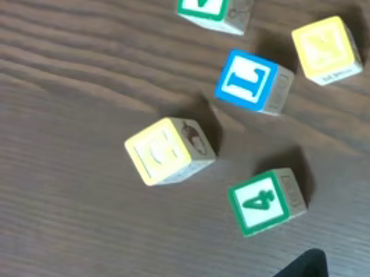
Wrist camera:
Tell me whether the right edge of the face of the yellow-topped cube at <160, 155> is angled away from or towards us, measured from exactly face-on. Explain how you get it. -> Normal (right, down, forward): x=-0.49, y=-0.04, z=-0.87
Result: Towards.
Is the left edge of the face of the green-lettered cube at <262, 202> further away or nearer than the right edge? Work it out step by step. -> Normal (right, down, forward): x=-0.51, y=-0.04, z=-0.86
Result: Further away.
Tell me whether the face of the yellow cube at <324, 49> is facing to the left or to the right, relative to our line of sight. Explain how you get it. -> Normal (right, down, forward): x=-0.48, y=-0.02, z=-0.88
Result: Left.
